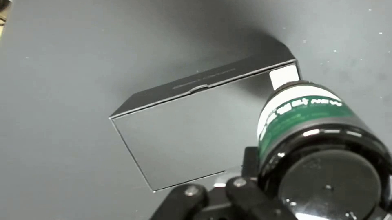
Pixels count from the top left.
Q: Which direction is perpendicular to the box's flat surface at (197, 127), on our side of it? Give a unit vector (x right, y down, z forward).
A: [-0.15, 0.36, -0.92]
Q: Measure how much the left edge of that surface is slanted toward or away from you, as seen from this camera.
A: 9° away
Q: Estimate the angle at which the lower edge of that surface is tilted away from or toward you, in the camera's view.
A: 25° away
